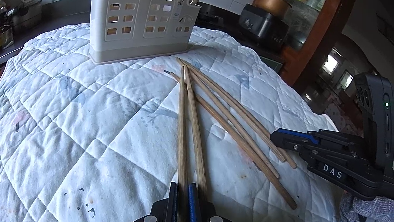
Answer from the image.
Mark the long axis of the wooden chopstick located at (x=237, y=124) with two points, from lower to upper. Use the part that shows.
(x=278, y=178) and (x=190, y=74)
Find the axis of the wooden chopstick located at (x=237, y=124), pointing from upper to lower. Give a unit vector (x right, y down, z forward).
x=0.52, y=0.66, z=-0.55
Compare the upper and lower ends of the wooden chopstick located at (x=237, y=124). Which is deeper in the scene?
Upper.
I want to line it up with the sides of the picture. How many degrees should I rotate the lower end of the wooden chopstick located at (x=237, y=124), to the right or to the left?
Turn it left by 40 degrees.
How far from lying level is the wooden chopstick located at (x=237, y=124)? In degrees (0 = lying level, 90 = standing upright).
1 degree.
